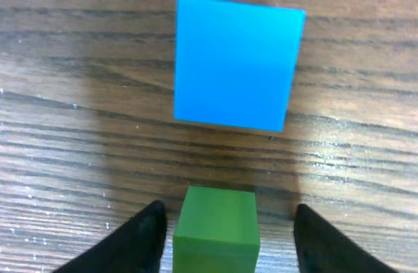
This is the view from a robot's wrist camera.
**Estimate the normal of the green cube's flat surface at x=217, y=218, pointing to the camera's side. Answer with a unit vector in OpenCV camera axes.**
x=0.10, y=-0.93, z=-0.36

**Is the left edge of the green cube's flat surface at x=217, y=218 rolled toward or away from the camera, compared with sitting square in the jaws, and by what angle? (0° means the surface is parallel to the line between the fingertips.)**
toward by 6 degrees

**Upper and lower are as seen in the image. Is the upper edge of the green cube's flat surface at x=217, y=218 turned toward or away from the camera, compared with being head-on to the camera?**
away

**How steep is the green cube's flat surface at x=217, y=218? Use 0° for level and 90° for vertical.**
90 degrees

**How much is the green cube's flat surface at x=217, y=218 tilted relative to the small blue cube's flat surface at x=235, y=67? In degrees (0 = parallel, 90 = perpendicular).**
87 degrees

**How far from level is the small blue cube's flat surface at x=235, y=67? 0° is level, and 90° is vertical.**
4 degrees

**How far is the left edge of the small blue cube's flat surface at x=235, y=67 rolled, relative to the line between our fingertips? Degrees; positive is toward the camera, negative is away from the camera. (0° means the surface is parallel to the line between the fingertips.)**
-1

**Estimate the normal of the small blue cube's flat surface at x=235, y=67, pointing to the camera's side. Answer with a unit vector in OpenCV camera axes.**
x=-0.11, y=0.30, z=-0.95

